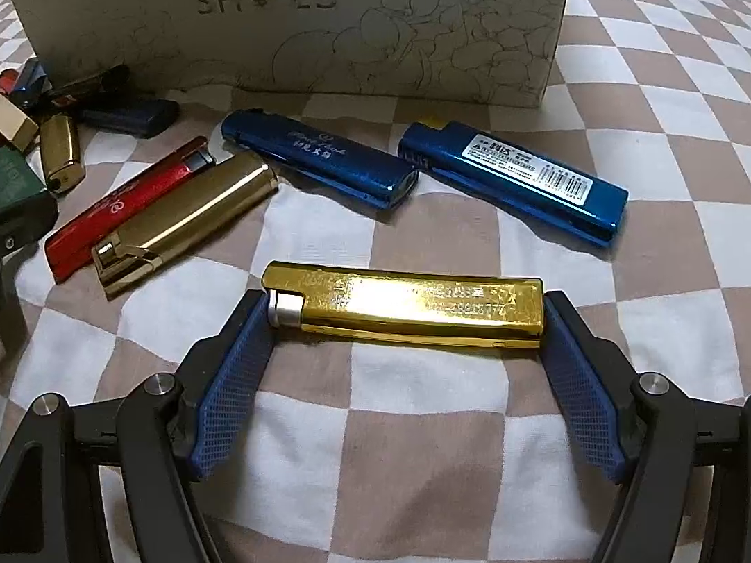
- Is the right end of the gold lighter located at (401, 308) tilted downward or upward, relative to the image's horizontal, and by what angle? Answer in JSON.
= {"direction": "down", "degrees": 5}
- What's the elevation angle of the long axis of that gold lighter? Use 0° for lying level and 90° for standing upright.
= 0°
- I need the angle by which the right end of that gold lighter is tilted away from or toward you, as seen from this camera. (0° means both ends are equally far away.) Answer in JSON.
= {"direction": "toward", "degrees": 6}
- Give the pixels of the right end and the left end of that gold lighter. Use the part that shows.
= (543, 317) and (260, 290)
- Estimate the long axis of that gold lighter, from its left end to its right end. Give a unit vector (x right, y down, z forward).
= (0.98, 0.09, -0.16)
